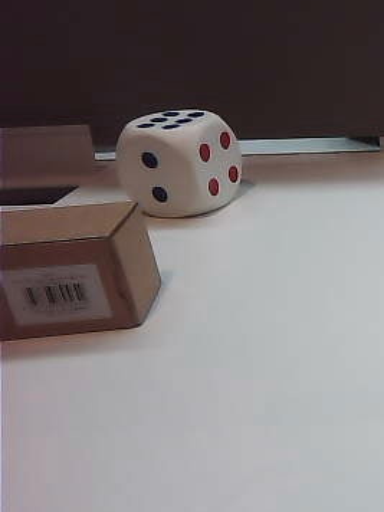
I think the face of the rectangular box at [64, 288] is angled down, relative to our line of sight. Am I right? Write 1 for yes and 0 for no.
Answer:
1
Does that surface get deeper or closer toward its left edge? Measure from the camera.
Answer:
Deeper.
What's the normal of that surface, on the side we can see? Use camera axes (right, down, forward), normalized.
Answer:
x=-0.20, y=0.40, z=-0.89
